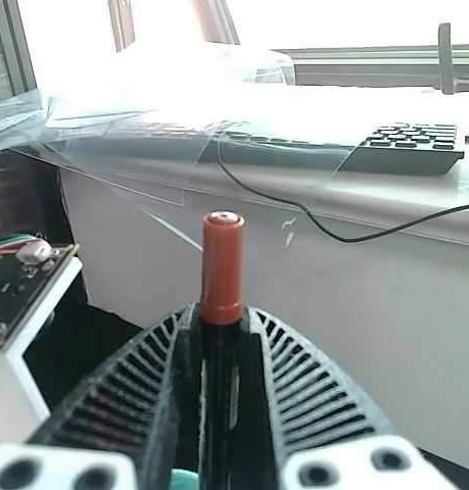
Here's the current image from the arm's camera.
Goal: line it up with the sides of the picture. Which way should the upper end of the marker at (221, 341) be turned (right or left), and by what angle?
Turn it left by 1 degree.
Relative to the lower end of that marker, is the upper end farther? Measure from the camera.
No.
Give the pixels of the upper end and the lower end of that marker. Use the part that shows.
(224, 211) and (217, 489)
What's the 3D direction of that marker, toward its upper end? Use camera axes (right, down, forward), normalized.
(0.03, -0.96, -0.26)
